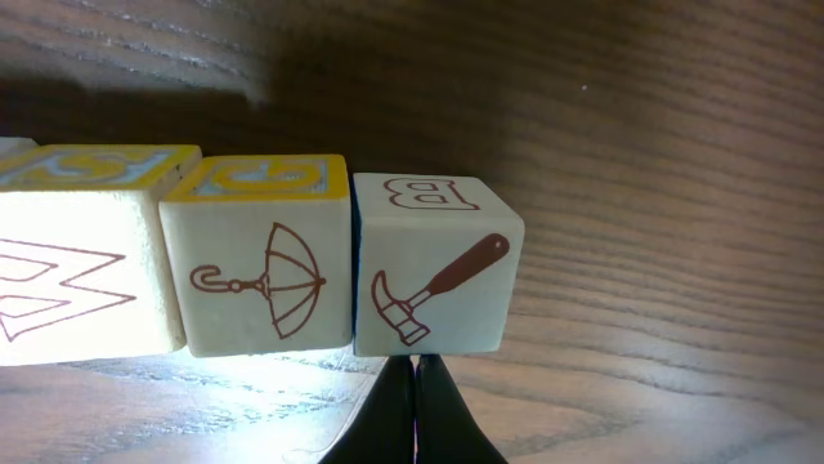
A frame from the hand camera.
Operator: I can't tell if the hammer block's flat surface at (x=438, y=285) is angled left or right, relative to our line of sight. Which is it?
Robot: right
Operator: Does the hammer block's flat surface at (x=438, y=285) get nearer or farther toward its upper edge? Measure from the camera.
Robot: nearer
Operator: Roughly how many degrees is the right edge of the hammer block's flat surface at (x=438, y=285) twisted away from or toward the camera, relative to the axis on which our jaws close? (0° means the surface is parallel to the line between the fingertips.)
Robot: 10 degrees away
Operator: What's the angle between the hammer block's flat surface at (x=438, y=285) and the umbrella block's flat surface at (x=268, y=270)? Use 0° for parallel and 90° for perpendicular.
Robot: 1 degree
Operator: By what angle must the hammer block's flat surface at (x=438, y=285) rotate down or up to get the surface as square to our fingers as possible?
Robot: turn it 2 degrees down
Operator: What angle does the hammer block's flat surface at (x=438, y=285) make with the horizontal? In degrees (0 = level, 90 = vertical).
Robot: 1 degree
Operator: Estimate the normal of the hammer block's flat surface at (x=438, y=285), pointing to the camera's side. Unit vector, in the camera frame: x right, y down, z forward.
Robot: [0.18, 0.37, -0.91]
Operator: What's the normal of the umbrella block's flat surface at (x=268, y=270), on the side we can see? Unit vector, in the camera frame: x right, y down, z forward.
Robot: [0.17, 0.39, -0.91]
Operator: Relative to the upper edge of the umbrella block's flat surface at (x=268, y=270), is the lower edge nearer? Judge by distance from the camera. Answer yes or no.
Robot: no
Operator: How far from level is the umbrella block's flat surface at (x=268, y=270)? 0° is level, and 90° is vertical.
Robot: 1 degree
